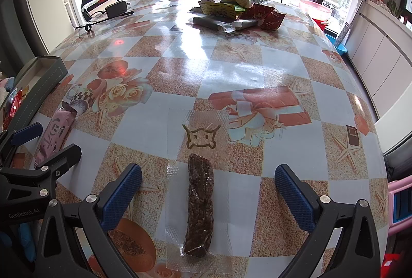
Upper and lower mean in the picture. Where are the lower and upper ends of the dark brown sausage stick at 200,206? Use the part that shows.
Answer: 200,257 and 201,154
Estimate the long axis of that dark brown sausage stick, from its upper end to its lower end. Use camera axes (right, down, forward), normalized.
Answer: x=-0.01, y=0.88, z=-0.48
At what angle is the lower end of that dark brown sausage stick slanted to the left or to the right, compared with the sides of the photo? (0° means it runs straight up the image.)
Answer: 1° to the left
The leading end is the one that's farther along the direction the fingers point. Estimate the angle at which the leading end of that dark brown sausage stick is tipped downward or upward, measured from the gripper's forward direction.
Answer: 40° upward
